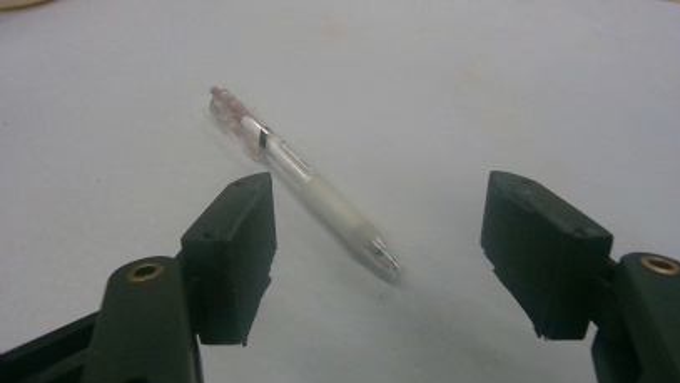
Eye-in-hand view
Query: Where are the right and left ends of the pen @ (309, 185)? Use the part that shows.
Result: (401, 273) and (209, 91)
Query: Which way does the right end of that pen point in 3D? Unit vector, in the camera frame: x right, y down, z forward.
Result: x=0.64, y=0.57, z=-0.52
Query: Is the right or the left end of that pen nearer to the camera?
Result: Right.
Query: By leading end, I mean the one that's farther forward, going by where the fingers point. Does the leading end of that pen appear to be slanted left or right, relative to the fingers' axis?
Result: Left.
